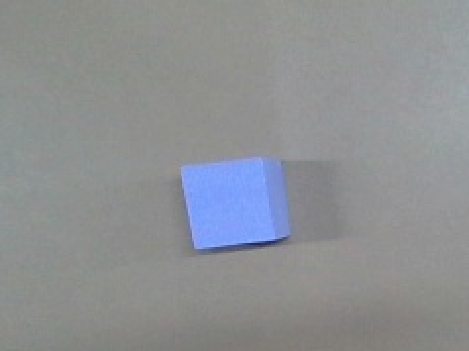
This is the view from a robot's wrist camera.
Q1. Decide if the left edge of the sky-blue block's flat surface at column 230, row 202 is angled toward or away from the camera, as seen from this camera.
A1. away

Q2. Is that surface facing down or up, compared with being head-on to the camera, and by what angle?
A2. down by 3 degrees

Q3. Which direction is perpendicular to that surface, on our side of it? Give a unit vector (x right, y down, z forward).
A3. (-0.26, 0.02, -0.97)

